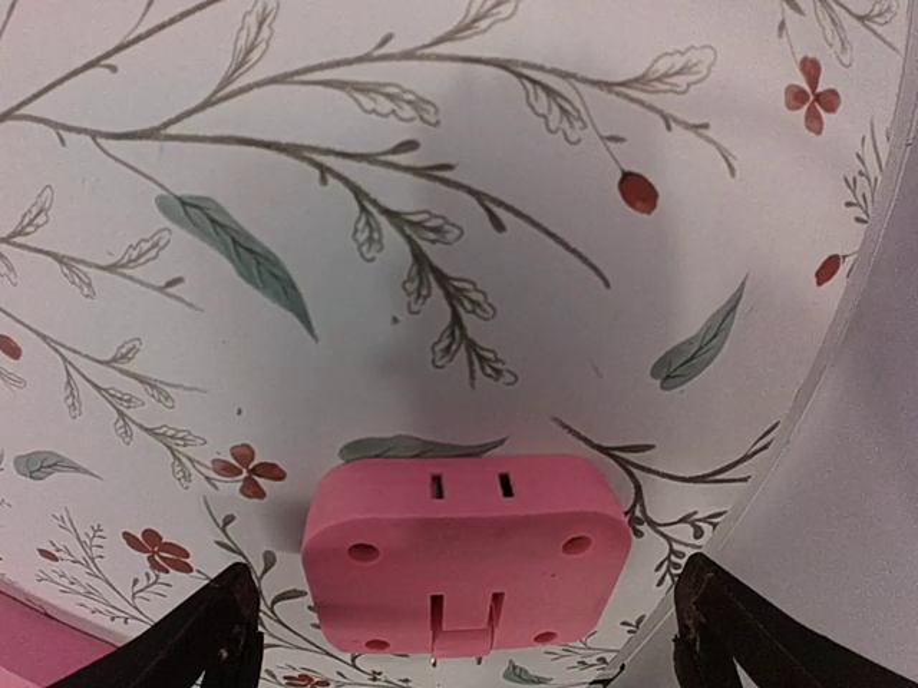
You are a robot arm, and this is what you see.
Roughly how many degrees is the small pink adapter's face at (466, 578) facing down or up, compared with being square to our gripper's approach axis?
Down by 1°.
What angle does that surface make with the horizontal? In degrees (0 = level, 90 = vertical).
1°.
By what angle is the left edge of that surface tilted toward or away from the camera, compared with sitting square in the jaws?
Toward the camera by 4°.
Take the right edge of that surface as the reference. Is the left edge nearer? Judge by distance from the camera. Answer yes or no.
Yes.
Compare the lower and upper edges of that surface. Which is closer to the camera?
The upper edge.
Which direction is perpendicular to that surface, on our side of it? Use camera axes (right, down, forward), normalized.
x=0.08, y=0.44, z=-0.89
